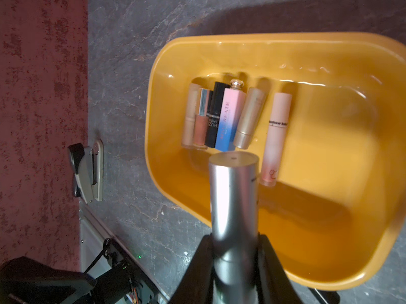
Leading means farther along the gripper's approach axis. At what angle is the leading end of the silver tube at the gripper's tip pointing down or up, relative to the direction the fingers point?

74 degrees up

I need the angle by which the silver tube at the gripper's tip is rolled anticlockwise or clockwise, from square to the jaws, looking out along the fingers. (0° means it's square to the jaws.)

1 degree anticlockwise

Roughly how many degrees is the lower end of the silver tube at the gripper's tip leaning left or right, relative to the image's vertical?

1 degree right

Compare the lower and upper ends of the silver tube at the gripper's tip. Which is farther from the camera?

Lower

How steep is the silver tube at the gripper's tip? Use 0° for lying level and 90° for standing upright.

4 degrees

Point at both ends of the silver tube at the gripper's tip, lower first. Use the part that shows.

(235, 303) and (233, 151)

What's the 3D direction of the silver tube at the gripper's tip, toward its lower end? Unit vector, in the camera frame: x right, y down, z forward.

(0.05, 0.98, 0.19)

